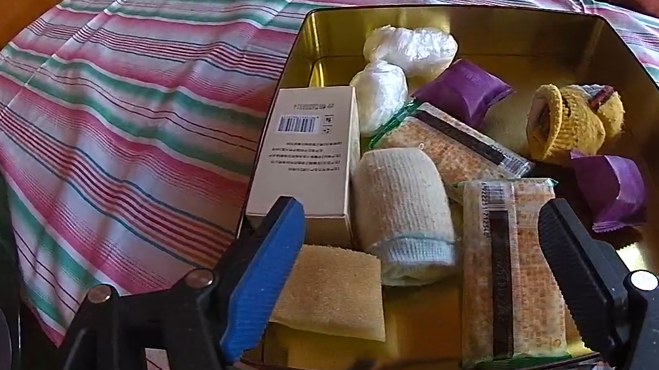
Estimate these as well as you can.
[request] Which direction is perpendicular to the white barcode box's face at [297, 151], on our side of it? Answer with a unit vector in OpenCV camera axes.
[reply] x=-0.14, y=-0.61, z=-0.78
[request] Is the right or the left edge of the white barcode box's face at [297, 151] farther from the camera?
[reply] left
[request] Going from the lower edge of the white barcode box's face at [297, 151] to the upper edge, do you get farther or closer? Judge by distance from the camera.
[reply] farther
